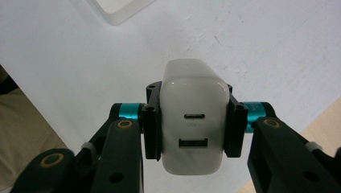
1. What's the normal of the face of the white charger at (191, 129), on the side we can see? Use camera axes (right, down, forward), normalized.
[0.03, 0.27, -0.96]
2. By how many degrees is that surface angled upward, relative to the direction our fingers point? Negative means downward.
2
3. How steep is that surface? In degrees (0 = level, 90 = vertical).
20°
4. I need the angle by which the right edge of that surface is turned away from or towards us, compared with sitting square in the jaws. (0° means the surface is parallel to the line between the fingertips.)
away by 2°
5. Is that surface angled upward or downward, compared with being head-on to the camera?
down
